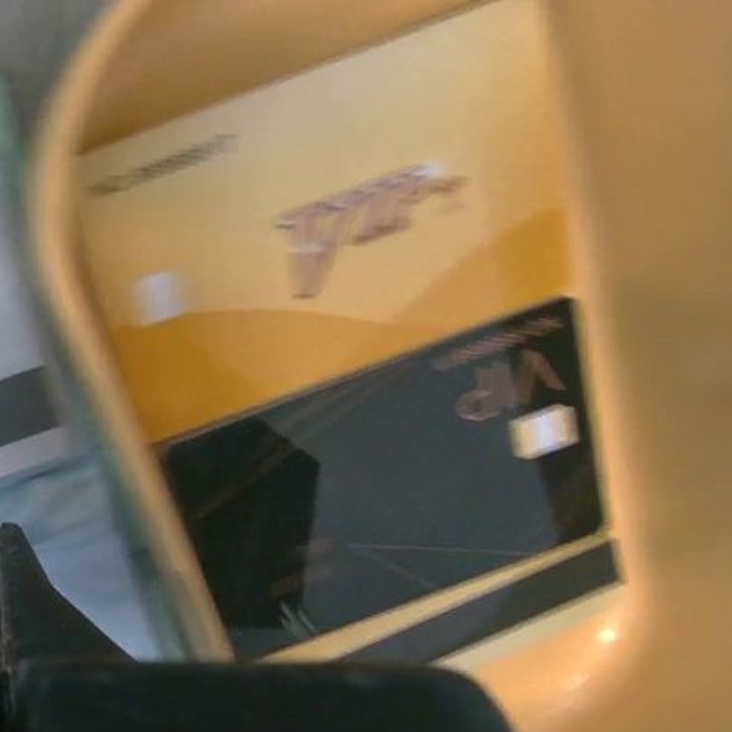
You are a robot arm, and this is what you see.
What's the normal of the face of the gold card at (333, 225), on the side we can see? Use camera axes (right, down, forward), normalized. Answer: (0.47, 0.25, -0.85)
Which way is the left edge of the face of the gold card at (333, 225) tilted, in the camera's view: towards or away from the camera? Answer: Towards.
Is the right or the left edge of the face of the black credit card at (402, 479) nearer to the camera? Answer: Left.
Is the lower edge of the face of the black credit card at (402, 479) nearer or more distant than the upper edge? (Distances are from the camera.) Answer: More distant.
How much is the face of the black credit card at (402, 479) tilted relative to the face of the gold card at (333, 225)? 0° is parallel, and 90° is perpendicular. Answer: 1 degree.
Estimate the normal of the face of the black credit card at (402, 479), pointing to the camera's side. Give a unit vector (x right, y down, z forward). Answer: (0.47, 0.23, -0.85)
